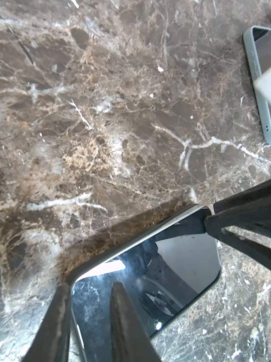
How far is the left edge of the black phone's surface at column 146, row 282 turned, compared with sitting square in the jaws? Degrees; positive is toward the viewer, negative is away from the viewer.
25

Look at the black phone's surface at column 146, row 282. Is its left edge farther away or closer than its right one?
Closer.

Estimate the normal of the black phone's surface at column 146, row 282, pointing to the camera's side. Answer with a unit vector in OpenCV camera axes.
[0.62, -0.09, -0.78]

